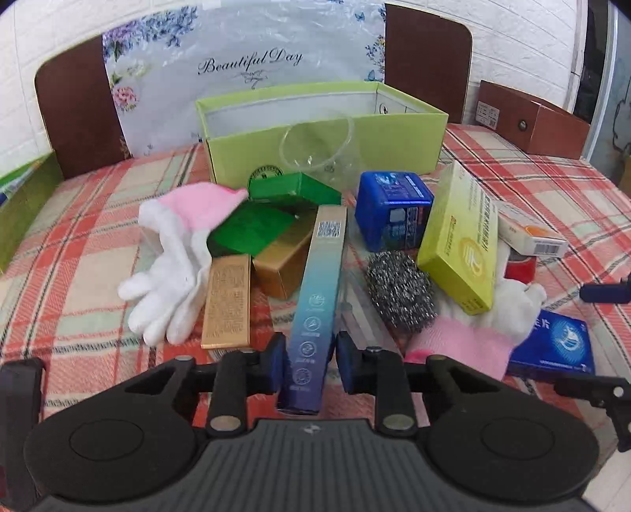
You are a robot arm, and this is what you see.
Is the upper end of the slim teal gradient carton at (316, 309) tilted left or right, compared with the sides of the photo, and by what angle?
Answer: 10 deg right.
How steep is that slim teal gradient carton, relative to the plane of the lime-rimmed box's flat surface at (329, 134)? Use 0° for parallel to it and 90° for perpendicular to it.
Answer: 58 deg.
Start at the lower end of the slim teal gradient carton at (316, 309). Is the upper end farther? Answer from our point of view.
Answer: Yes.
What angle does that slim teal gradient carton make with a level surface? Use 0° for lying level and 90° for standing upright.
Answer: 2 deg.
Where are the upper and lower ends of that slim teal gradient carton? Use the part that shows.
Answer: (334, 204) and (296, 414)
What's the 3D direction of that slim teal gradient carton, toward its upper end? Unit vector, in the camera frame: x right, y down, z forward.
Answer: x=0.15, y=-0.72, z=0.68
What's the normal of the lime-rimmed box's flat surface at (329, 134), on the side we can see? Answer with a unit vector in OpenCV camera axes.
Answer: x=0.39, y=0.67, z=-0.64
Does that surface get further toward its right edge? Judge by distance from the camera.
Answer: Yes.
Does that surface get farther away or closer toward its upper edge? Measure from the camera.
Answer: Closer.
